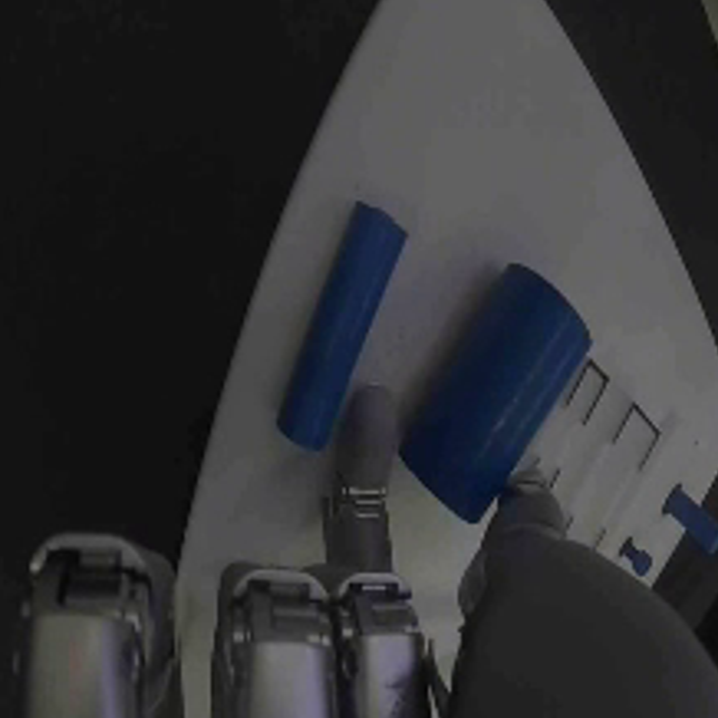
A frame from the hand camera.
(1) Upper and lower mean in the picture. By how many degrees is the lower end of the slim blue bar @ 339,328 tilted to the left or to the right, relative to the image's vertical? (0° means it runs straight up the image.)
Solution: 20 deg left
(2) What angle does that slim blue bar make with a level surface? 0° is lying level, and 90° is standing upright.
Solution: 0 deg
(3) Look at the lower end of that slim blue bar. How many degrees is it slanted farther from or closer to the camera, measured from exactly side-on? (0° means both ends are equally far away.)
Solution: 7 deg farther
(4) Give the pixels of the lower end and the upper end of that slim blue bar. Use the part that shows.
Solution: 299,443 and 384,213
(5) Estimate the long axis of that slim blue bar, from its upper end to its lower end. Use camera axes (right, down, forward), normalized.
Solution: x=-0.42, y=0.90, z=0.14
